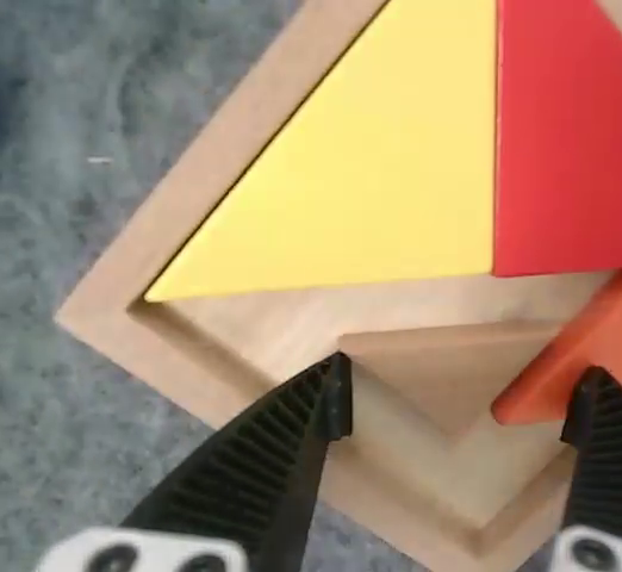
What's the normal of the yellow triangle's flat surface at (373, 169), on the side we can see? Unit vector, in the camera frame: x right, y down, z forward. x=-0.01, y=0.25, z=-0.97
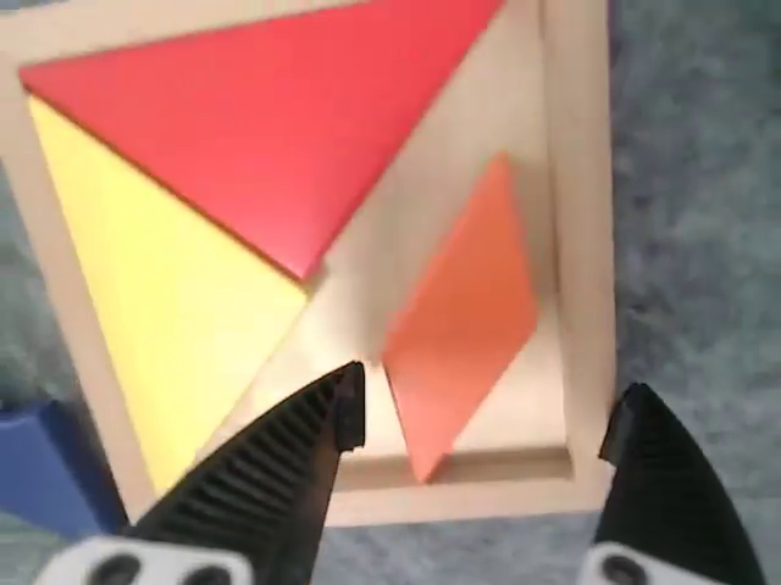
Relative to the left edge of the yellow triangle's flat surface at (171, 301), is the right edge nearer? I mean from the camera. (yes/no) Yes.
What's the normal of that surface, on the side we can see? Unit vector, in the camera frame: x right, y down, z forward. x=-0.14, y=0.28, z=-0.95
